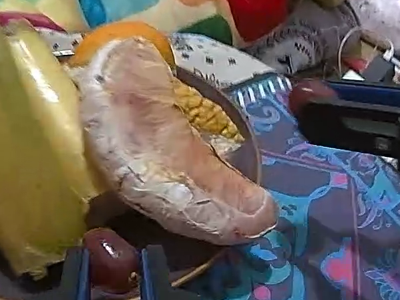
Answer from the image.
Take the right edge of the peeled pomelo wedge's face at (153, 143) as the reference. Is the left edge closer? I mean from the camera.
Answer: yes
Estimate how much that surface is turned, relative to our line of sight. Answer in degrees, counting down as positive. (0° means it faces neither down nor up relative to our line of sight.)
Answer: -23
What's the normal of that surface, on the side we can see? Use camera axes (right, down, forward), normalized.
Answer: [0.46, -0.35, -0.81]
